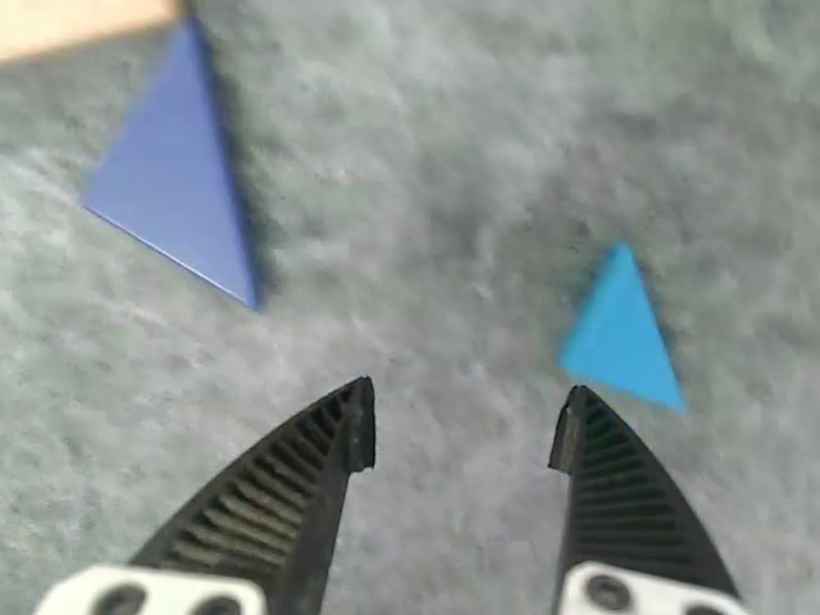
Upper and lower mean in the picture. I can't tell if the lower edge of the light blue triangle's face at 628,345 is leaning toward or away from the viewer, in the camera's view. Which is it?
Away from the viewer.
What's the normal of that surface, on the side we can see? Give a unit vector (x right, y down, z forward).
(0.02, 0.24, -0.97)
